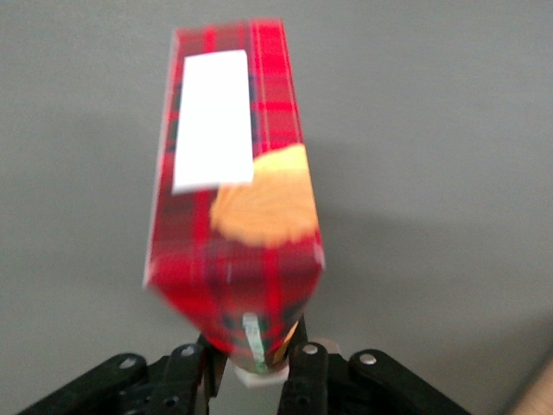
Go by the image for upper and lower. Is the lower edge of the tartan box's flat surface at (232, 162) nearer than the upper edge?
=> yes
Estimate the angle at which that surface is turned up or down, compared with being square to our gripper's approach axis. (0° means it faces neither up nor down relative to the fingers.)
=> 39 degrees up
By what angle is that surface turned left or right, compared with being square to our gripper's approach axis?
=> 4 degrees left
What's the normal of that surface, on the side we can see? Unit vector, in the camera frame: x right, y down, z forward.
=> x=-0.06, y=-0.51, z=-0.86
